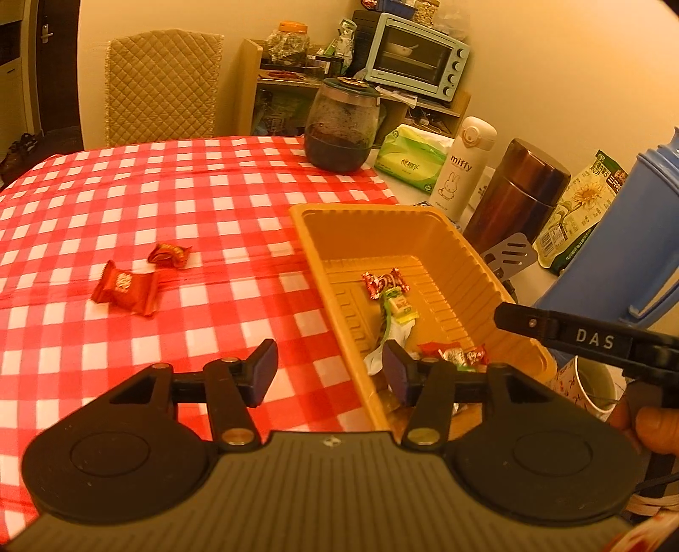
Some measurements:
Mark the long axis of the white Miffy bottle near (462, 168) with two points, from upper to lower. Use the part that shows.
(480, 119) and (443, 216)
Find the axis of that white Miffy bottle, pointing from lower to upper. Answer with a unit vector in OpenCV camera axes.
(0.18, -0.72, -0.68)
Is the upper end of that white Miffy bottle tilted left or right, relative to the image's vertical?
Right
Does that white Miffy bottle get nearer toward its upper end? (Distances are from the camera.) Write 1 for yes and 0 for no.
1
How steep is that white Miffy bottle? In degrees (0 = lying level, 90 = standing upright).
86 degrees
